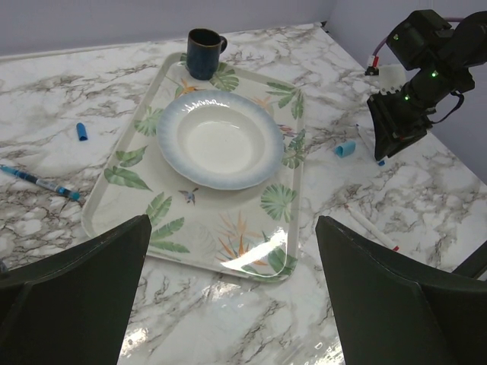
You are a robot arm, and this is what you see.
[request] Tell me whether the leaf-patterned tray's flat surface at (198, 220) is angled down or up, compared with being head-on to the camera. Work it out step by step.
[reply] Normal (right, down, forward): x=0.22, y=-0.54, z=-0.81
Result: up
